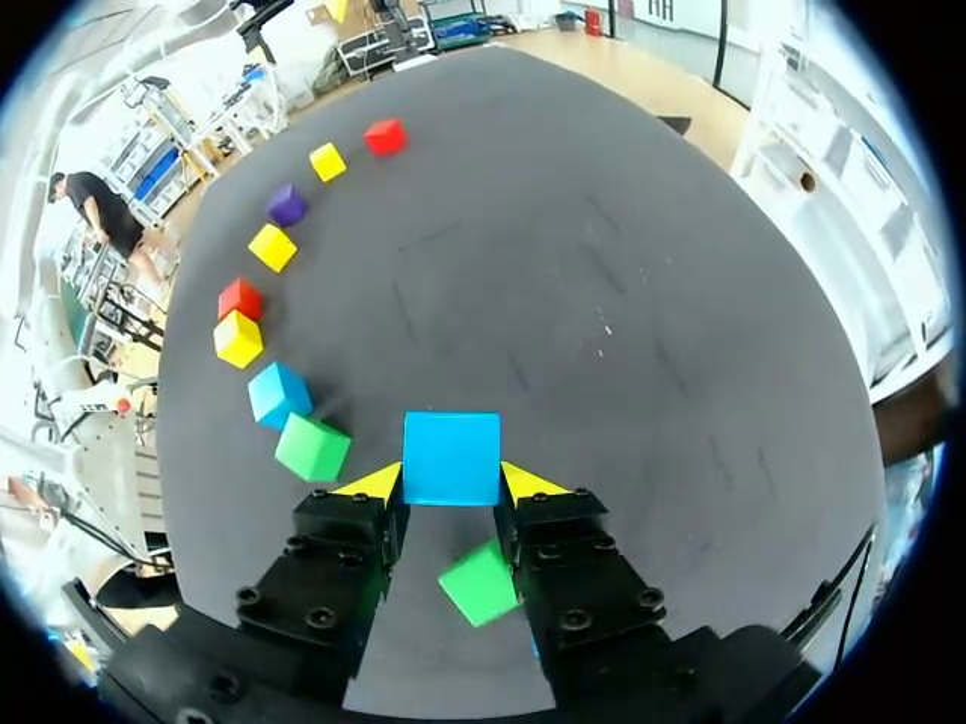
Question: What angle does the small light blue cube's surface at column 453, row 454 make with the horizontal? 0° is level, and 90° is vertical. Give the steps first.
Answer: Normal (right, down, forward): (0.03, -0.32, -0.95)
Up: (-0.14, -0.33, -0.93)
Result: 10°.

